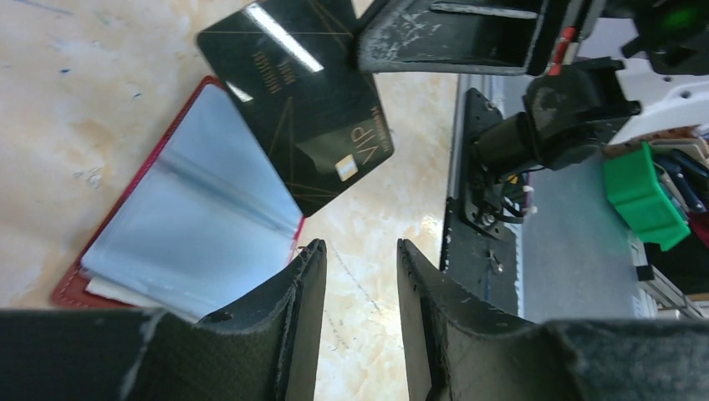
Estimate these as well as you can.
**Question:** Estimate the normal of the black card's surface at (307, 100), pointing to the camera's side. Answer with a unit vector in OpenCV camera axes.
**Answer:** x=0.53, y=0.45, z=-0.72

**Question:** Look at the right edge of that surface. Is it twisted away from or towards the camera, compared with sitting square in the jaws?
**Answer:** away from the camera

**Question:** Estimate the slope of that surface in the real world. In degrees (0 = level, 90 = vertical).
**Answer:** 44 deg

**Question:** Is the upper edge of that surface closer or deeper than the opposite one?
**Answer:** closer

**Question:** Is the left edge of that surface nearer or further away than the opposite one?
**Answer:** nearer

